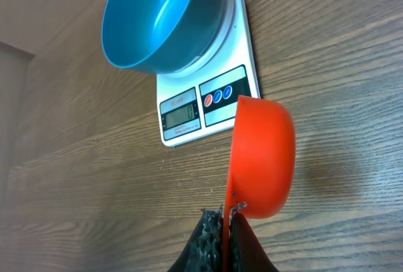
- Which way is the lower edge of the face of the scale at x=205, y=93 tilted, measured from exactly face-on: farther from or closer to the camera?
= closer
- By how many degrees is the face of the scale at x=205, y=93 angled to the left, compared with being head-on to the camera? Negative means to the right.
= 40
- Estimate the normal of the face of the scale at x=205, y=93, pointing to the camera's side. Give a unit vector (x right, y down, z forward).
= (-0.64, -0.07, -0.76)
